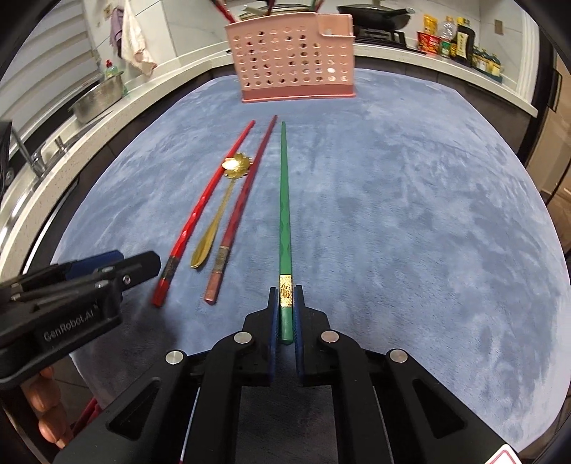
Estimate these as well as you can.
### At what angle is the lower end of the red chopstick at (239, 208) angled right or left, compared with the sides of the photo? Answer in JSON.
{"direction": "left", "degrees": 20}

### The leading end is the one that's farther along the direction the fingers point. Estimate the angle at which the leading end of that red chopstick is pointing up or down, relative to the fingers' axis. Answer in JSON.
{"direction": "up", "degrees": 42}

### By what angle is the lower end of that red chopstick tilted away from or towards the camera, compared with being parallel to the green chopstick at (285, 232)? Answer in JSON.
{"direction": "away", "degrees": 5}

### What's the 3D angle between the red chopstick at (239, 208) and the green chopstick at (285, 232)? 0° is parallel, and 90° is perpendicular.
9 degrees

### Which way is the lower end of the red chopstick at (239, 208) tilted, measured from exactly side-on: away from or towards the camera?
Towards

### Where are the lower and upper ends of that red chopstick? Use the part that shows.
(209, 303) and (276, 115)

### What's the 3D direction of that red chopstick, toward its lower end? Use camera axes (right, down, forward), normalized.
(-0.14, 0.81, -0.58)

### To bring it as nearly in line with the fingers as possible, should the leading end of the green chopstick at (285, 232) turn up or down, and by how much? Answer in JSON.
{"turn": "down", "degrees": 40}

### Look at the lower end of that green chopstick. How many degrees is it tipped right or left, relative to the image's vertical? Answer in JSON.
{"direction": "right", "degrees": 1}

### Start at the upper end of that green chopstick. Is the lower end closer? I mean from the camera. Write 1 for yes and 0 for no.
1

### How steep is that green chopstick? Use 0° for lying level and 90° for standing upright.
2 degrees

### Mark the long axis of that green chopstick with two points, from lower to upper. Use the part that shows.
(287, 344) and (283, 121)

